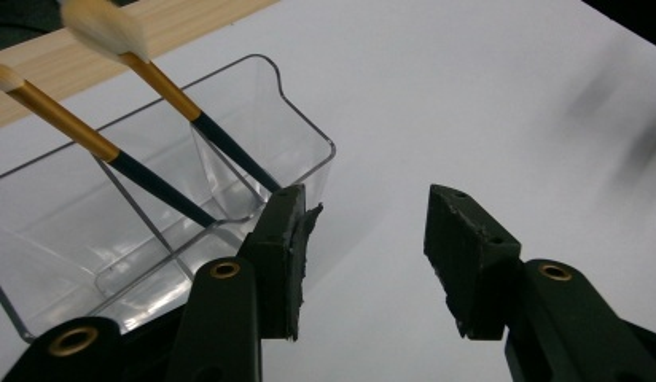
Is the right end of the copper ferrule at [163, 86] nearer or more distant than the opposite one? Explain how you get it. Ends: right [196, 116]; left [125, 51]
Axis, left to right (right, down, forward): [0.38, 0.45, 0.81]
Result: more distant
